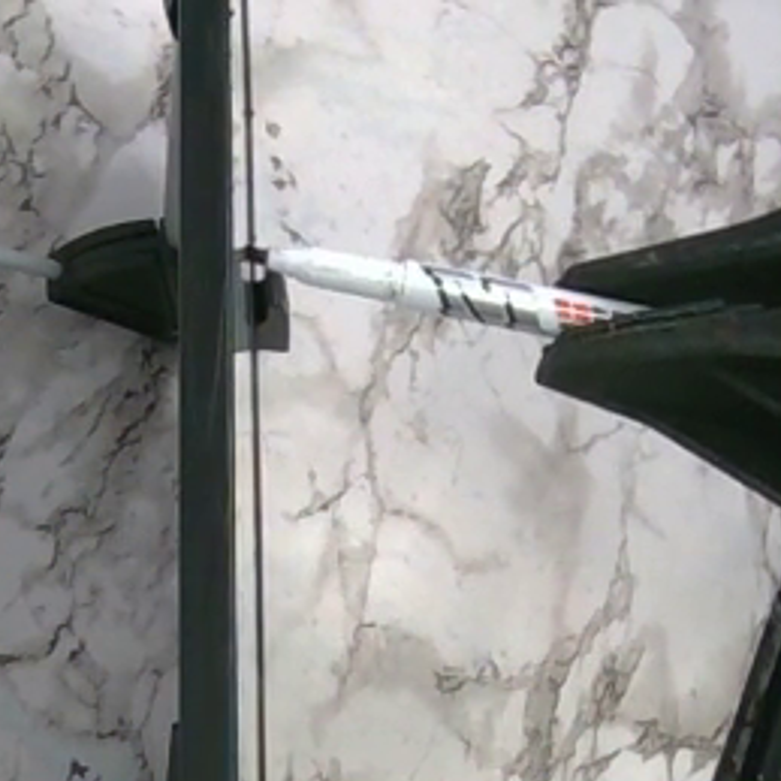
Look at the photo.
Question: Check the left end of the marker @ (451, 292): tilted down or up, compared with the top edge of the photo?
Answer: Up

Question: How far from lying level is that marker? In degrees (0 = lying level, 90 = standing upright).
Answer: 29 degrees

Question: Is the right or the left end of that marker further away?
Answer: The right end

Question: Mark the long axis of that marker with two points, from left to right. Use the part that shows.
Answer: (263, 260) and (642, 325)

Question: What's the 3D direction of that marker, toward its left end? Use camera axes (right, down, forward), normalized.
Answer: [-0.98, -0.17, -0.12]

